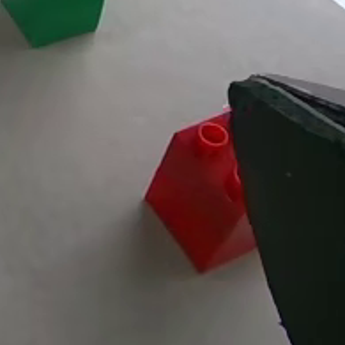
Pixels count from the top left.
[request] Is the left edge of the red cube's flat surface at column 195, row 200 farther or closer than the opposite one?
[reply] Farther
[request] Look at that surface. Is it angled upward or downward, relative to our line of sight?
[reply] Downward
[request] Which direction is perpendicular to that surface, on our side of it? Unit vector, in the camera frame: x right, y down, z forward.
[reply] (-0.73, 0.35, -0.59)
